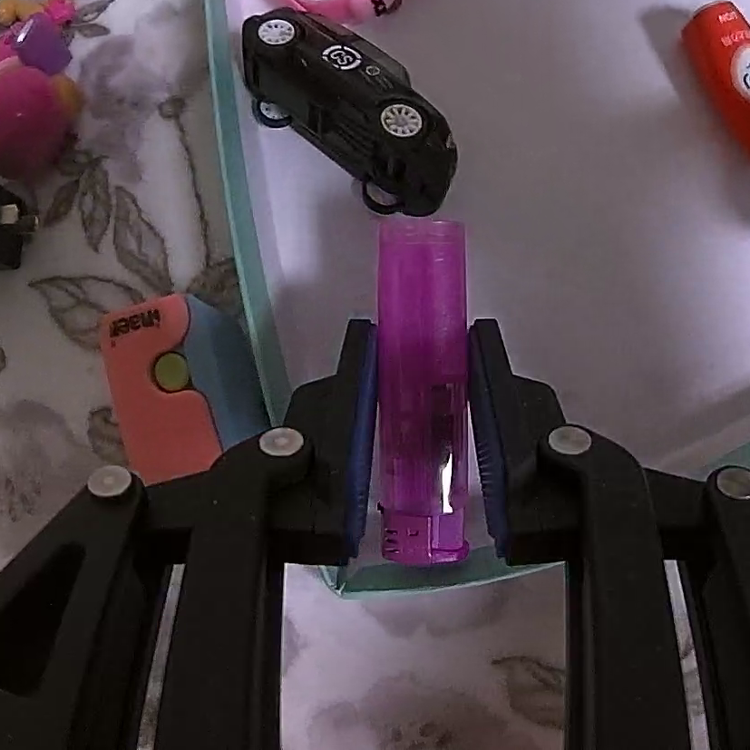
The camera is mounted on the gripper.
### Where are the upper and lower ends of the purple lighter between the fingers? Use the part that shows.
(428, 217) and (421, 564)

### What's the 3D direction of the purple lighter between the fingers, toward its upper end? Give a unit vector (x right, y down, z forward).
(0.02, -0.99, -0.13)

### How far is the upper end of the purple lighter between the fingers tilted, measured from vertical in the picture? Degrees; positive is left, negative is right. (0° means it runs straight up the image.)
-1

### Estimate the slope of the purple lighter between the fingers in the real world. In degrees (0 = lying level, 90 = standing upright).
6°

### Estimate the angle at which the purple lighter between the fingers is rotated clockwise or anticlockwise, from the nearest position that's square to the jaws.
1° clockwise

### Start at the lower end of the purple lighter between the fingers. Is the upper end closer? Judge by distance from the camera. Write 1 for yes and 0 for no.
1

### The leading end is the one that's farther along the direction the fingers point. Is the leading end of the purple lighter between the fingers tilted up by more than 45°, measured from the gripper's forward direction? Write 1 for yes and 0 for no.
1

